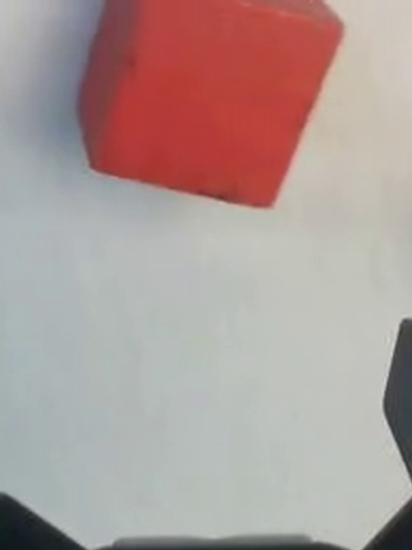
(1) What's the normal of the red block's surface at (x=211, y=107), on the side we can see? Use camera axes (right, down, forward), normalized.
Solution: [0.14, 0.48, -0.86]
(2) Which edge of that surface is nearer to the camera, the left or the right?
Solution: The left edge
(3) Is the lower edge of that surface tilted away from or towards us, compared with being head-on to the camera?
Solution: Away
